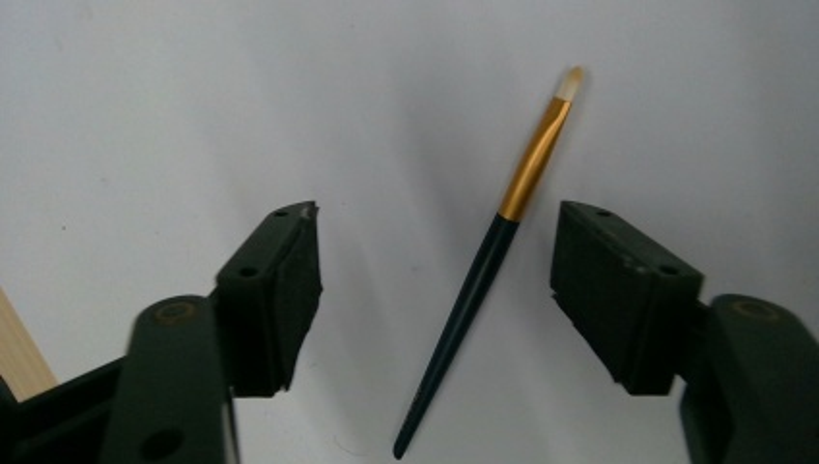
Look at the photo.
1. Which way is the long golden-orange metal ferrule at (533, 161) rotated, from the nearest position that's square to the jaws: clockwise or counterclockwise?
Clockwise
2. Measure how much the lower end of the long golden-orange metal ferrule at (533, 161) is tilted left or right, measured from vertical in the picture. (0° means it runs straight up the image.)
25° left
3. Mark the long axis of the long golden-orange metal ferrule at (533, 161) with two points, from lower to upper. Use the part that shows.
(506, 219) and (563, 99)
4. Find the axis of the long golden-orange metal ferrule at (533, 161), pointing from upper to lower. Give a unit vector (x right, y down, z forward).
[-0.35, 0.88, 0.34]
